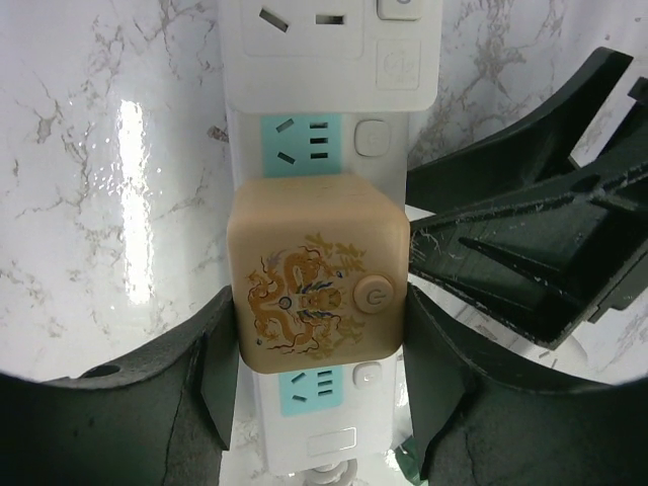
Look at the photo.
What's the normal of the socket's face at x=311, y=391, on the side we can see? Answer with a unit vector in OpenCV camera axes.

[0.35, 0.31, -0.89]

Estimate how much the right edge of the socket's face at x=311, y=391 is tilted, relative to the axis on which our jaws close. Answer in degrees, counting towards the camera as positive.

-21

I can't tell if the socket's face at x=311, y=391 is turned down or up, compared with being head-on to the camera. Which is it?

down

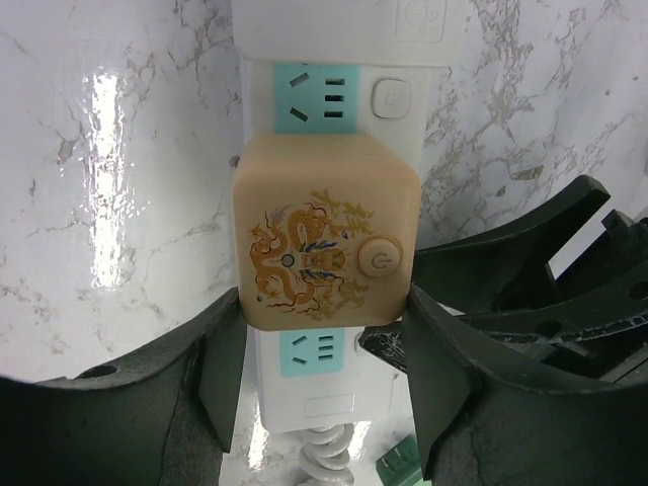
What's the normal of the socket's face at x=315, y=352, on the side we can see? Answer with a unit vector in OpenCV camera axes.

[0.18, 0.41, -0.89]

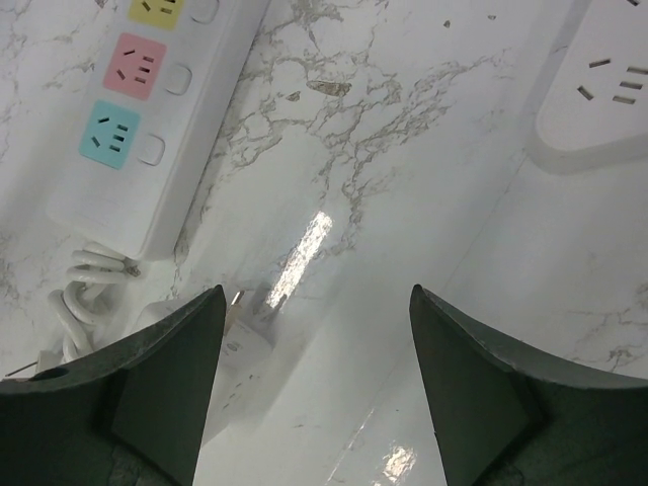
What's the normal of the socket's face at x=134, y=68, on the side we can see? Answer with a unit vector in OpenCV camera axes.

[-0.24, -0.05, -0.97]

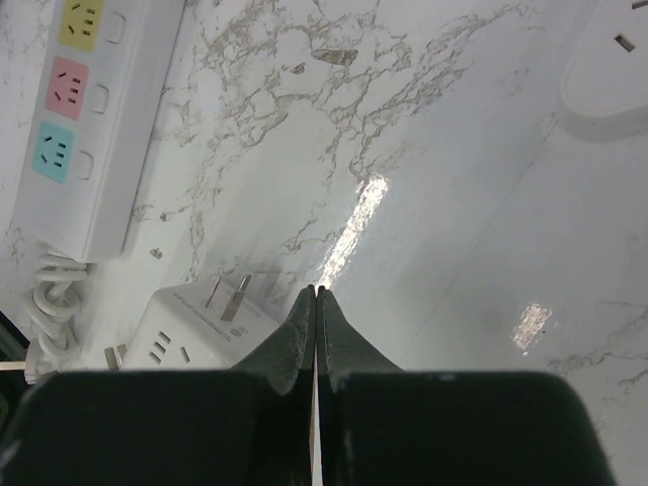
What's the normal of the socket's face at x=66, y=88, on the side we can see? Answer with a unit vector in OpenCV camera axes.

[-0.38, 0.05, -0.92]

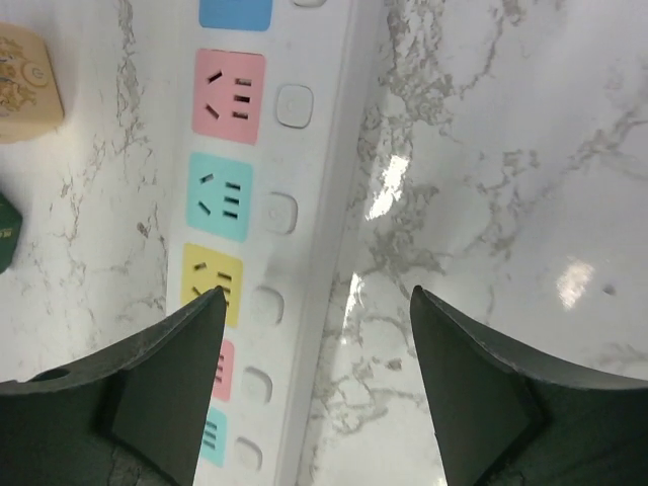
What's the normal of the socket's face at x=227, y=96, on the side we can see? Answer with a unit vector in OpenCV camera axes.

[-0.41, 0.21, -0.89]

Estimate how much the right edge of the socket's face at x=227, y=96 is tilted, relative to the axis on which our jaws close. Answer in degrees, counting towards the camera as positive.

24

